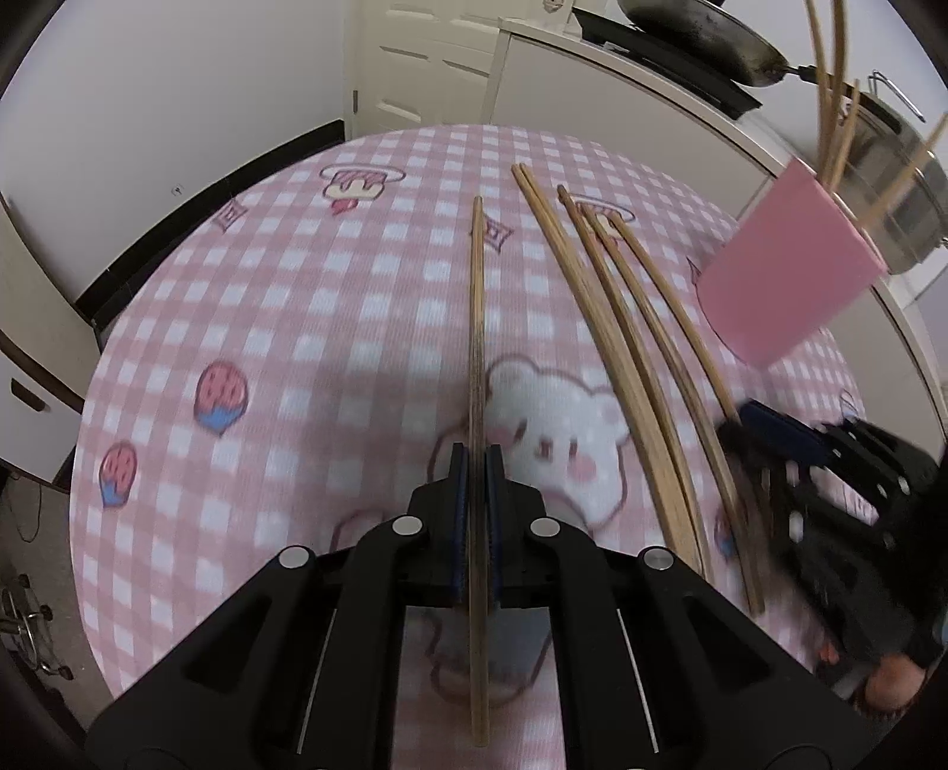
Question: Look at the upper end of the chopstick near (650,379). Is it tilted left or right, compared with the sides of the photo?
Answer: left

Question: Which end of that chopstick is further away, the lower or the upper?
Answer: the upper end

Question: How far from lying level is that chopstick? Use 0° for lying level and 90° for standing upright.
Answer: 1°

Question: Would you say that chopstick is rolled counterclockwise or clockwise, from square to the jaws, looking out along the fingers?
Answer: counterclockwise

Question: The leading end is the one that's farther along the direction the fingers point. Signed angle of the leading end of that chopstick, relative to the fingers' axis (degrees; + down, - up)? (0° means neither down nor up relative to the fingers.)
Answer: -49

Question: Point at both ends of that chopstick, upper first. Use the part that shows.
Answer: (556,187) and (709,582)

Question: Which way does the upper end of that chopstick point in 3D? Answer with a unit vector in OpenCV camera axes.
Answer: (-0.20, -0.90, 0.37)

